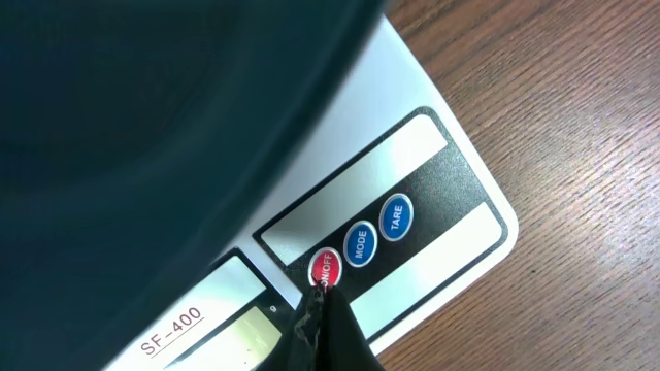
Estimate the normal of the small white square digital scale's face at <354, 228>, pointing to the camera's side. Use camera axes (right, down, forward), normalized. (0.11, 0.15, -0.98)
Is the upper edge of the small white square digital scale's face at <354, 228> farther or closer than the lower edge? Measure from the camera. closer
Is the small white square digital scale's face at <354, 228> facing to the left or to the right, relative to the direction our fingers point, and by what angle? 7° to the right
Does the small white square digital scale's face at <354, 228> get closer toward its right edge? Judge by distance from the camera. no
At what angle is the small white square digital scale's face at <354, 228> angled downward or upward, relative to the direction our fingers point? 18° upward
